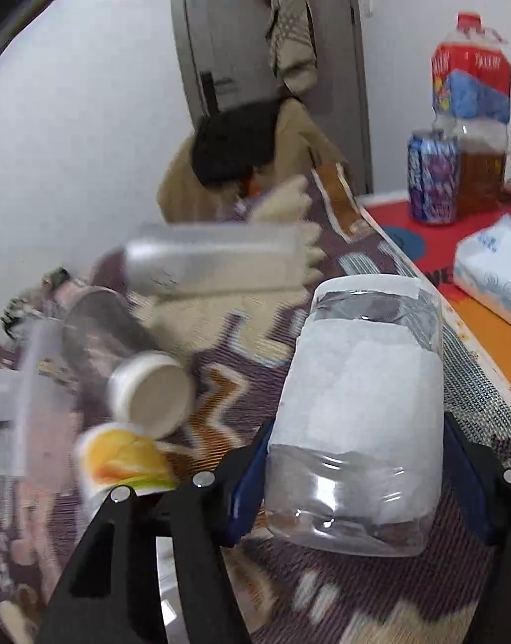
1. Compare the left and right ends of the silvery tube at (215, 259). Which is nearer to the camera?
the right end
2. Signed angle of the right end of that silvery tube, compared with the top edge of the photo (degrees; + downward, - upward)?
-4
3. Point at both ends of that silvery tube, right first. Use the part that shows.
(308, 256) and (123, 268)
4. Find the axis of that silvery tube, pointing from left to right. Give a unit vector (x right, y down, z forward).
[0.97, 0.00, -0.25]
